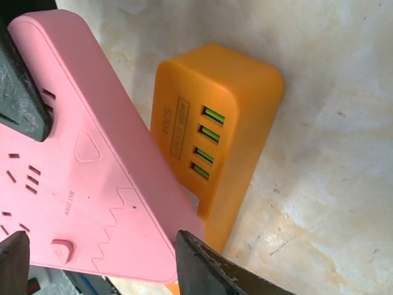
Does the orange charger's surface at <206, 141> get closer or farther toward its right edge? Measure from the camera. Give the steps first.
Normal (right, down, forward): (-0.65, 0.37, -0.67)
Result: closer
